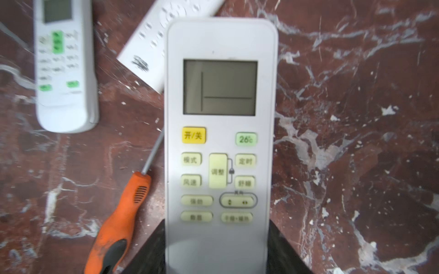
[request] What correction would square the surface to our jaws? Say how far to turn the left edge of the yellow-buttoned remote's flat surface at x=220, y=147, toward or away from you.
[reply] 0 deg
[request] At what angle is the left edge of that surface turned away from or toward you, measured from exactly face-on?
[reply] toward by 3 deg
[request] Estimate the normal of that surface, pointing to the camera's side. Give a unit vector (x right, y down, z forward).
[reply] [0.05, 0.05, -1.00]
